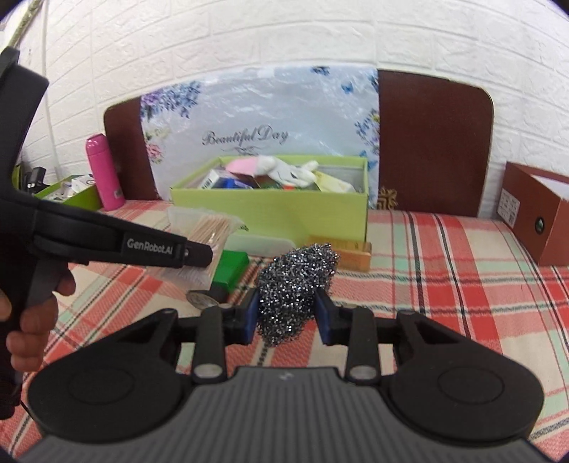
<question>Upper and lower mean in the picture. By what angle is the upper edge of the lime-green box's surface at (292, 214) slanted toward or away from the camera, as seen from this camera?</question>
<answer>29 degrees toward the camera.</answer>
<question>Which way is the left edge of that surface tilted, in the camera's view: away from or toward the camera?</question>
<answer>Away from the camera.</answer>
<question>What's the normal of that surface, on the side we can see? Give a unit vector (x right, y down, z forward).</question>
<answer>[-0.27, 0.53, -0.81]</answer>
